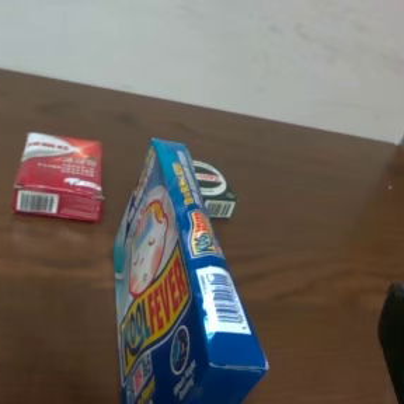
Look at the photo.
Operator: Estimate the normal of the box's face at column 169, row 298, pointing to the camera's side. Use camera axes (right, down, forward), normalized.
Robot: [-0.90, -0.20, -0.39]
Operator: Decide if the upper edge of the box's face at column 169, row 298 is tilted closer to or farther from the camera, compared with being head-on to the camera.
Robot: farther
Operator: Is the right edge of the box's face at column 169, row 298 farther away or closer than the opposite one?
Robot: closer
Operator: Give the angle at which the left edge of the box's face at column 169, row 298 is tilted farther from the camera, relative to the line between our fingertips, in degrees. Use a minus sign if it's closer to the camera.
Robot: 69
